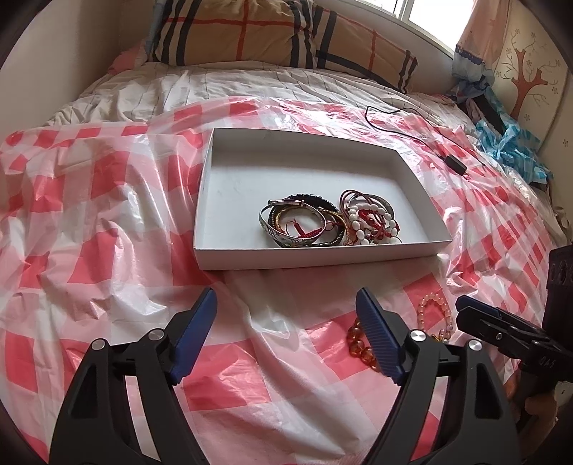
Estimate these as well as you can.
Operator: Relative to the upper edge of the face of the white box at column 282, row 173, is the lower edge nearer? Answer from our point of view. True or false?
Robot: true
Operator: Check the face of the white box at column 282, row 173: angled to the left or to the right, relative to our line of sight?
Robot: right
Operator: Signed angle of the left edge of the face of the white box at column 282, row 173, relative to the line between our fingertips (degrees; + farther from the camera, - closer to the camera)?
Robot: -10
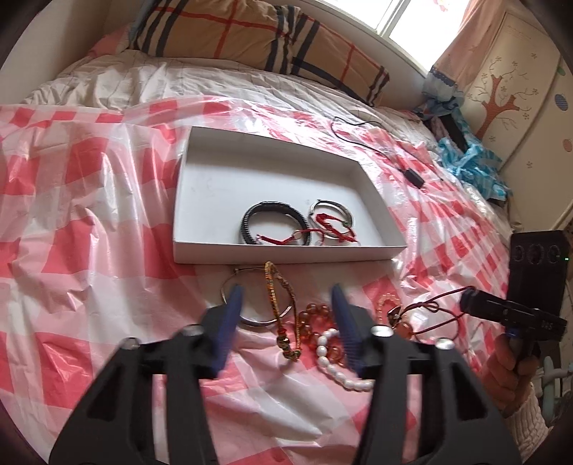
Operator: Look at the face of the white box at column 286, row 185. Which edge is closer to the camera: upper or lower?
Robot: lower
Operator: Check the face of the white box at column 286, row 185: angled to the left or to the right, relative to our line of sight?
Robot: right
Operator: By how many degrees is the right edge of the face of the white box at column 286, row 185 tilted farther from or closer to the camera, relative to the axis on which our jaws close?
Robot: 22° farther
